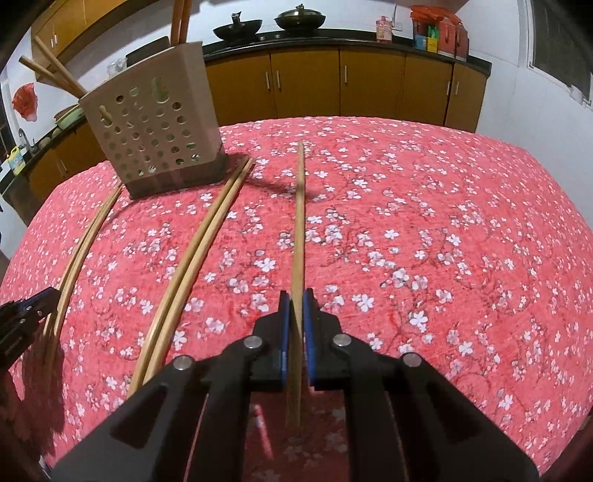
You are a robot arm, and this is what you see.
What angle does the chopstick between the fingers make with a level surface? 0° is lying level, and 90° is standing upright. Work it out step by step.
Ends: upper x=301, y=141; lower x=293, y=427
Axis, lower to upper (right, down, forward): [0.03, -0.75, 0.66]
Up: [-0.06, -0.64, -0.77]
Result: 1 deg
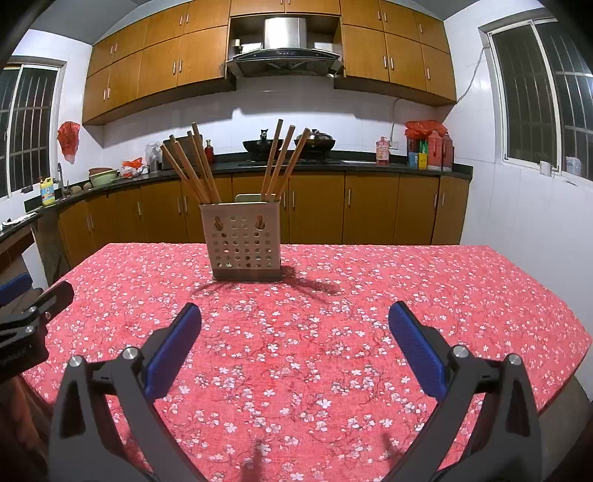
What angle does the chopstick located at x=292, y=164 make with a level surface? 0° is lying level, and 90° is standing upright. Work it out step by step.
Ends: upper x=308, y=128; lower x=276, y=201
Axis, lower to upper (right, down, forward): [0.39, -0.75, -0.54]
Up: [0.01, -0.93, -0.36]
Result: 63 deg
